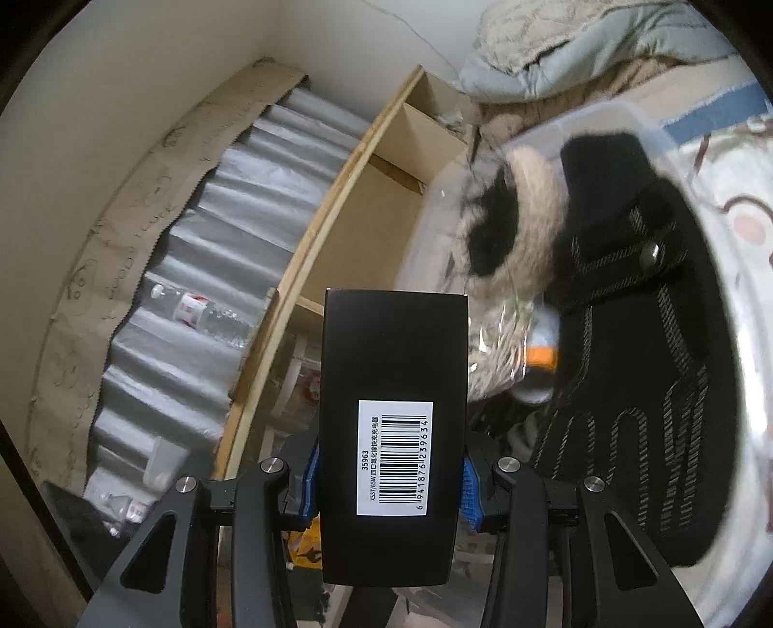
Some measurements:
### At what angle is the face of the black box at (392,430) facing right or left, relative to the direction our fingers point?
right by 3 degrees

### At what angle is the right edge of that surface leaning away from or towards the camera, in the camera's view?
away by 3 degrees

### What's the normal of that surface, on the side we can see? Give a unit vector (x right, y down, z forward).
x=0.03, y=-0.22, z=-0.98

